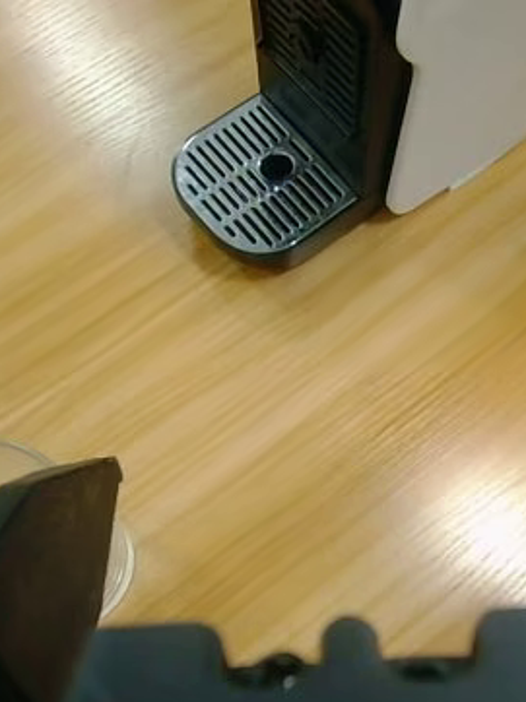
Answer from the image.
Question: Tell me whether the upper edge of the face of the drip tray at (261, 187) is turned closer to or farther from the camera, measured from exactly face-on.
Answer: Farther.

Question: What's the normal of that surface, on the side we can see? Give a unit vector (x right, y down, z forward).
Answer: (-0.03, -0.41, -0.91)

